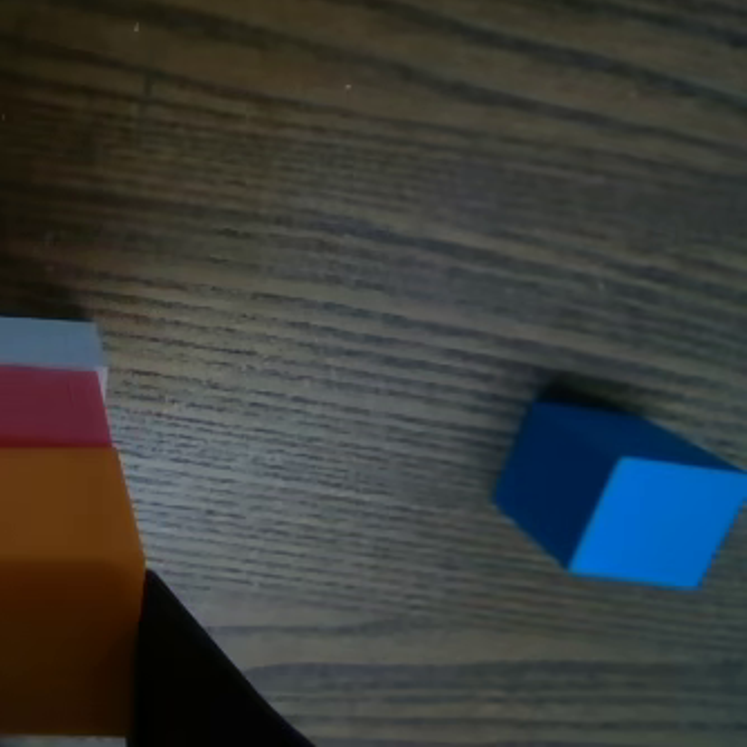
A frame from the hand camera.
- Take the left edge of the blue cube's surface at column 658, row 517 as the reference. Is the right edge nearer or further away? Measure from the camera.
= Further away.
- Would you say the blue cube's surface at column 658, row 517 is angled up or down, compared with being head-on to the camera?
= Down.
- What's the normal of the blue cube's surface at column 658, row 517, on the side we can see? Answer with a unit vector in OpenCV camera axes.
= x=0.40, y=0.33, z=-0.86
